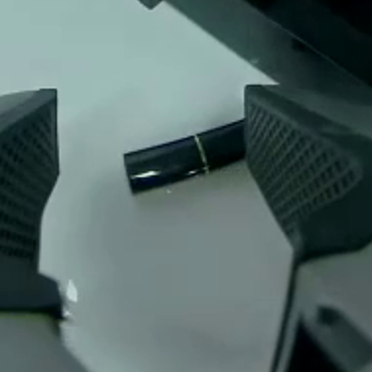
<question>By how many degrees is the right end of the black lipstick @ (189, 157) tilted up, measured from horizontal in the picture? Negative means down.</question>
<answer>19</answer>
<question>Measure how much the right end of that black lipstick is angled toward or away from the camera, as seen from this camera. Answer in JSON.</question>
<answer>{"direction": "away", "degrees": 6}</answer>
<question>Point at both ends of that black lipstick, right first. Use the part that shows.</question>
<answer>(249, 135) and (127, 176)</answer>
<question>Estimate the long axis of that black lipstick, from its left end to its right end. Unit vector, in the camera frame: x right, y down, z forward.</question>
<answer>[0.94, -0.32, 0.07]</answer>
